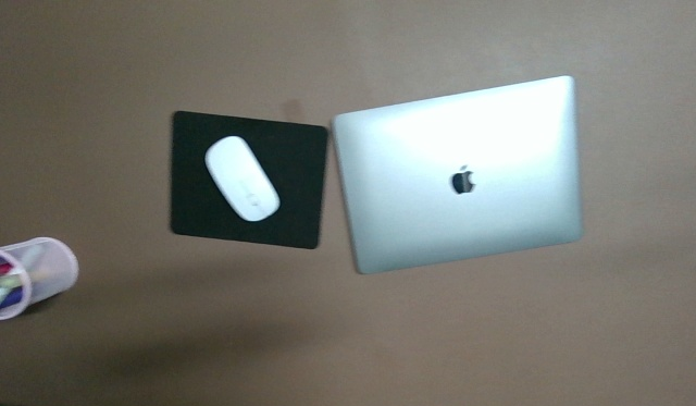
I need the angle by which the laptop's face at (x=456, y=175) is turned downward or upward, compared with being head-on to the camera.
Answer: 1 deg down
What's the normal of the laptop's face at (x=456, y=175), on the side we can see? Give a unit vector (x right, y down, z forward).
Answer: [-0.02, 0.07, -1.00]
